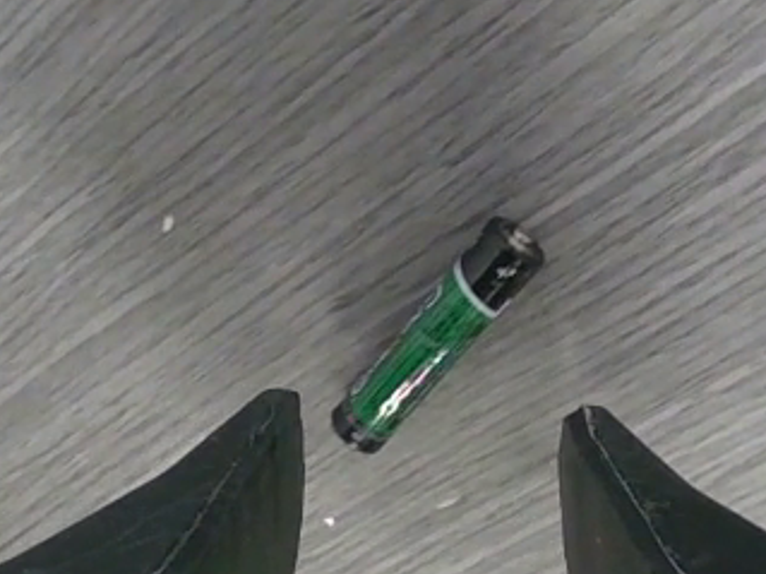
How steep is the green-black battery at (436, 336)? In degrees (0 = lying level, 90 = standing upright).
2 degrees

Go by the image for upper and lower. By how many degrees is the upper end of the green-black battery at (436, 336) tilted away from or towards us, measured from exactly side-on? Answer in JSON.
{"direction": "towards", "degrees": 24}

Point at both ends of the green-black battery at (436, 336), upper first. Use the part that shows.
(529, 234) and (343, 439)

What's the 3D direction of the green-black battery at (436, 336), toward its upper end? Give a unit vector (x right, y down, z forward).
(0.60, -0.70, -0.40)

